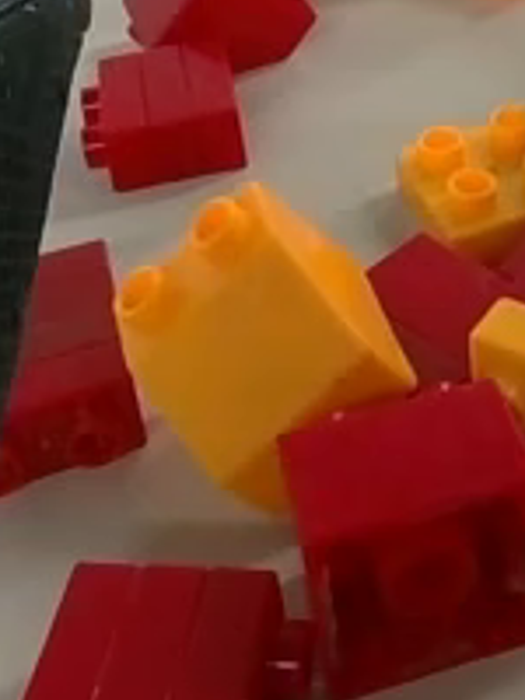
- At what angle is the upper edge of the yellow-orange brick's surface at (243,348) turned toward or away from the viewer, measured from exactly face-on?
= 0 deg
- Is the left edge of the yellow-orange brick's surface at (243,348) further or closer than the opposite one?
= further
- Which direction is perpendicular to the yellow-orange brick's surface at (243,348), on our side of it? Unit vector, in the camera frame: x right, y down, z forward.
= [-0.41, 0.00, -0.91]
